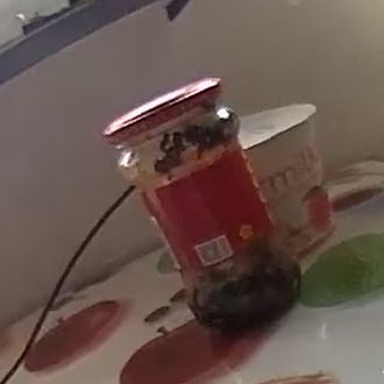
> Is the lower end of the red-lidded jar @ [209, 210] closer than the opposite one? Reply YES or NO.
NO
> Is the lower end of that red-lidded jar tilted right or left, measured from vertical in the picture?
Right
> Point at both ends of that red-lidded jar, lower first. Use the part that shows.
[261, 325] and [158, 97]
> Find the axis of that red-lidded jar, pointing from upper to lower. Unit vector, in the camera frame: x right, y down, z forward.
[0.41, 0.89, 0.20]
